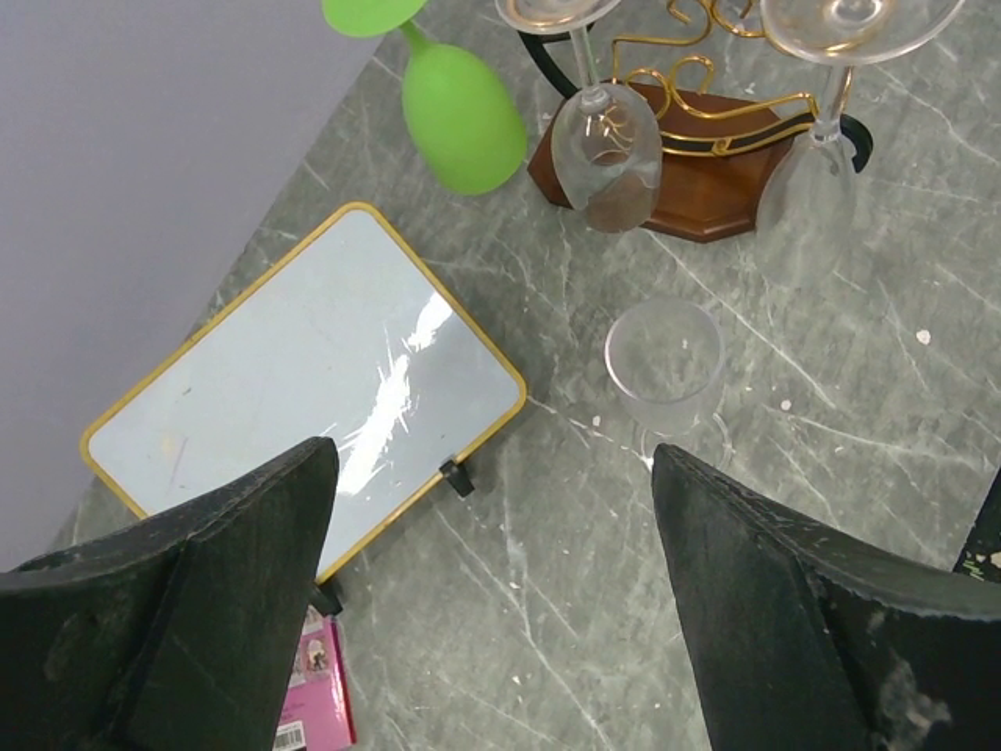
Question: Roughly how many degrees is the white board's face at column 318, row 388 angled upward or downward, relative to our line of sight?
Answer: downward by 5 deg

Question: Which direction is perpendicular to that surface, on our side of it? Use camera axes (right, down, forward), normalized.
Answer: (0.09, 0.06, -0.99)

